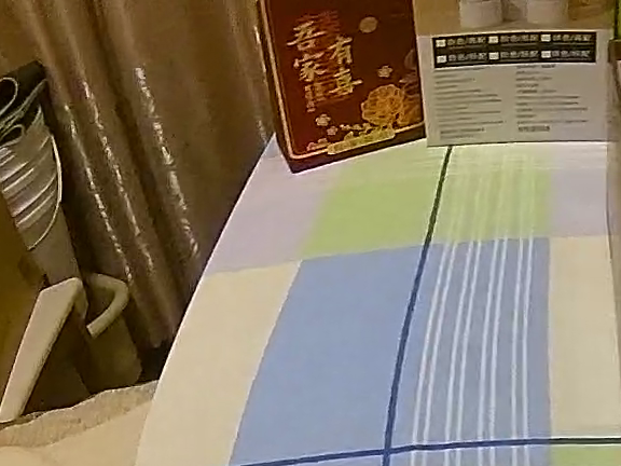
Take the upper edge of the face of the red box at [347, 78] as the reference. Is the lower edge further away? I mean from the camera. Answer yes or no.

Yes

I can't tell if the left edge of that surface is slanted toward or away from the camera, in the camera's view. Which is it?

Toward the camera

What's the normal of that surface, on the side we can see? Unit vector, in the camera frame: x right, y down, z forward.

(0.22, 0.49, -0.84)

